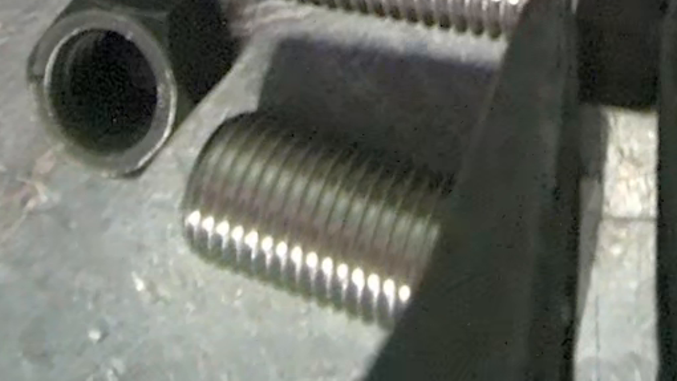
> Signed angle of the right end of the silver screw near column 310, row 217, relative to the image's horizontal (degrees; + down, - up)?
21
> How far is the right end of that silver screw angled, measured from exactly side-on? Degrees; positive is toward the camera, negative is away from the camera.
19
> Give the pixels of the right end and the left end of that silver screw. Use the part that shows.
column 428, row 263 and column 191, row 171
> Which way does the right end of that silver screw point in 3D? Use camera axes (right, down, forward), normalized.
(0.89, 0.33, -0.31)
